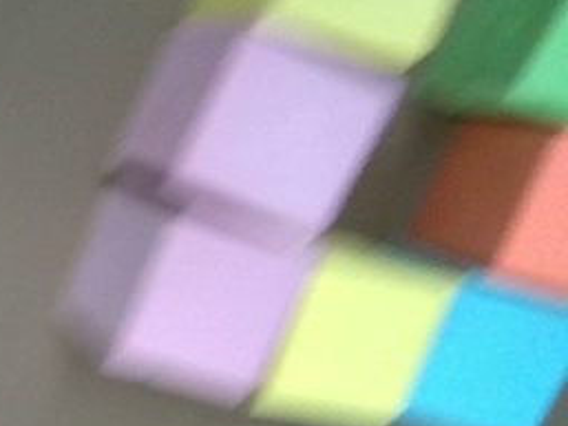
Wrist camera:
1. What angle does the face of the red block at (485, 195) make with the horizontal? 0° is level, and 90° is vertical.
84°.
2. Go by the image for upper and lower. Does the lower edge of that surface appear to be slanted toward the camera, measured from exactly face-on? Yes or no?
Yes.
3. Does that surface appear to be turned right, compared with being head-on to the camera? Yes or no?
No.
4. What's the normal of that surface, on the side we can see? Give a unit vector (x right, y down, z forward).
[-0.87, -0.18, -0.46]
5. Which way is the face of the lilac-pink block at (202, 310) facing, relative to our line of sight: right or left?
Right.
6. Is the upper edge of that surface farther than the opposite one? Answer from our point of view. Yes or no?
No.
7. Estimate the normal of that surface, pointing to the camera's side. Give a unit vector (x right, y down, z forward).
[0.52, 0.22, -0.82]
